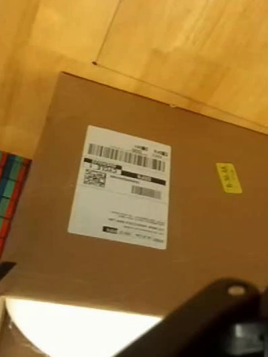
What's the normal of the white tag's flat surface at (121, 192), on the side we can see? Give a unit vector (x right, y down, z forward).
(0.26, -0.61, -0.75)
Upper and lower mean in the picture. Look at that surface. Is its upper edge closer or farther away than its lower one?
farther away
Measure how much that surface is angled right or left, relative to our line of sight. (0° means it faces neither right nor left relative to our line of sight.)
17 degrees right
